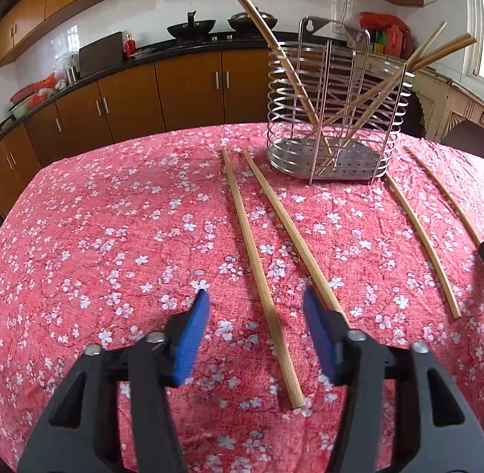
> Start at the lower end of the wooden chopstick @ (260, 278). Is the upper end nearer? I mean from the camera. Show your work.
Ends: upper (223, 147); lower (299, 407)
Axis, lower to upper (right, down, forward): x=-0.19, y=-0.74, z=0.64
Result: No.
